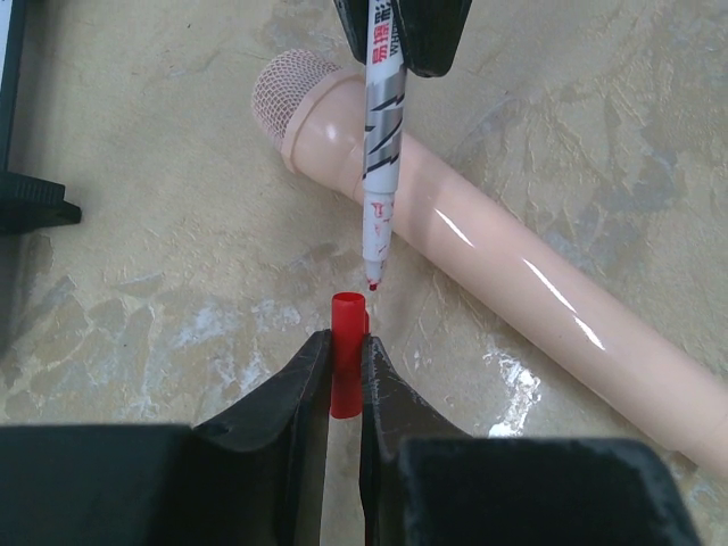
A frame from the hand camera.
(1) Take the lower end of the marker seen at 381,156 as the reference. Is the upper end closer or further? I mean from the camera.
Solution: closer
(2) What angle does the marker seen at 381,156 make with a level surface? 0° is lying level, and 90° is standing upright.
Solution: 45 degrees
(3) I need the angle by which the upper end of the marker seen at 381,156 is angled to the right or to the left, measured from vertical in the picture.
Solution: to the right by 3 degrees
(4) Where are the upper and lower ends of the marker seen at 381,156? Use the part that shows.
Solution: 390,0 and 374,290
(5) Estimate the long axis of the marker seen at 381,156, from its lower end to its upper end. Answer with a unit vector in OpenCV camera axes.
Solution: [0.04, -0.88, -0.47]
